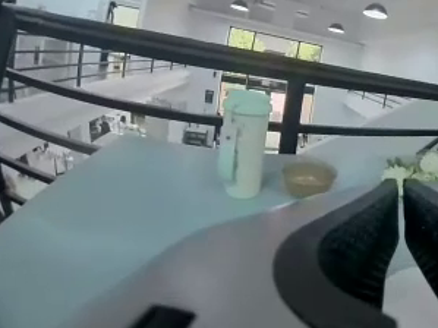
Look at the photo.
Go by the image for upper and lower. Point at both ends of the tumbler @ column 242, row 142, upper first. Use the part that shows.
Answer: column 248, row 89 and column 240, row 198
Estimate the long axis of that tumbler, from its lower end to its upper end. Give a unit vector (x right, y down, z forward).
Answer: (0.03, -0.91, -0.42)
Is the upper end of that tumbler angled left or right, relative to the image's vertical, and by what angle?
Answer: 4 deg right
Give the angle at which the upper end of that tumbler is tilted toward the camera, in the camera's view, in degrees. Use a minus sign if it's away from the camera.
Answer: 21
